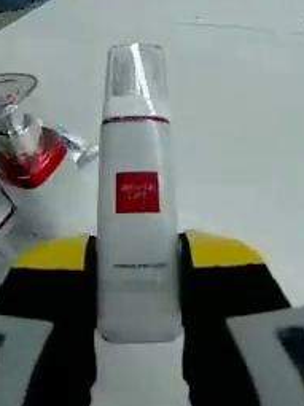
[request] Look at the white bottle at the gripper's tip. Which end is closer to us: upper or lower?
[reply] Lower
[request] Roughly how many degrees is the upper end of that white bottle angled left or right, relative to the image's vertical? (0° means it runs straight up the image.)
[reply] 0 degrees
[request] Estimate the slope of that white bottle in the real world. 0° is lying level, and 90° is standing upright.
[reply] 19 degrees
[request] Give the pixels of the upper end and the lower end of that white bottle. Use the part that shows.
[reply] x=137, y=43 and x=139, y=342
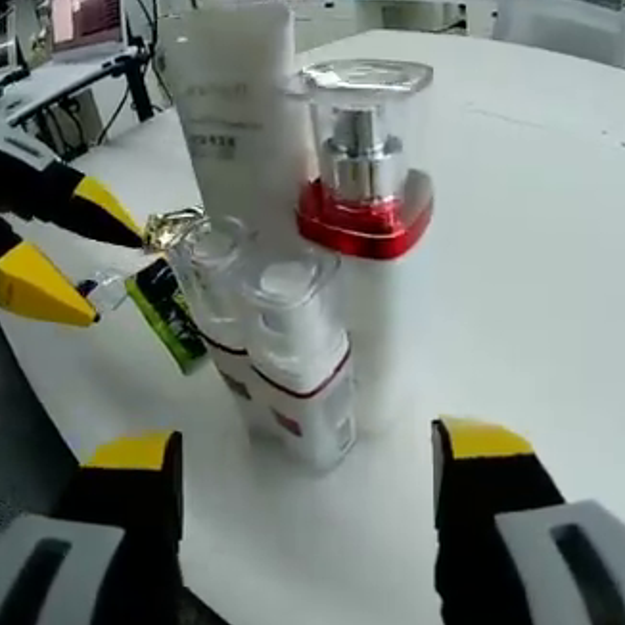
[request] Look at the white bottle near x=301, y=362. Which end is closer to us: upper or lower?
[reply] Upper
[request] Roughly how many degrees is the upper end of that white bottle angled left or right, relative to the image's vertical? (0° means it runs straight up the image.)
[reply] 11 degrees left
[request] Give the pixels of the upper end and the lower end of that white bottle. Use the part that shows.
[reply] x=280, y=252 and x=324, y=471
